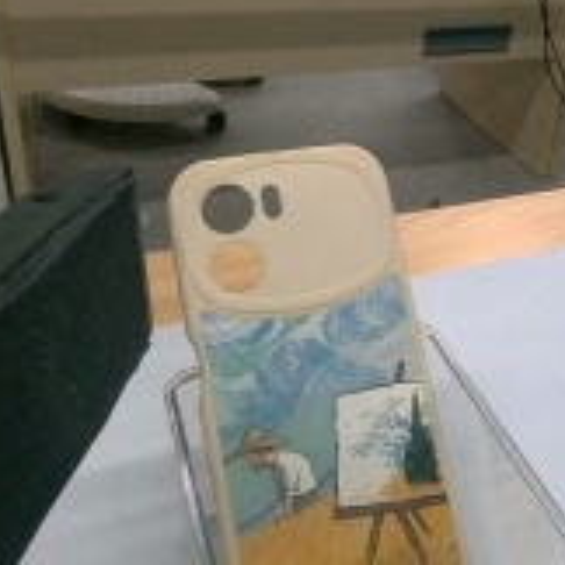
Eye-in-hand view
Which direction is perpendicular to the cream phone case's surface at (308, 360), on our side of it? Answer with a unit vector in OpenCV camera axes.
x=0.20, y=-0.15, z=-0.97

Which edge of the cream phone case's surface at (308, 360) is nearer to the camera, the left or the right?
Left.

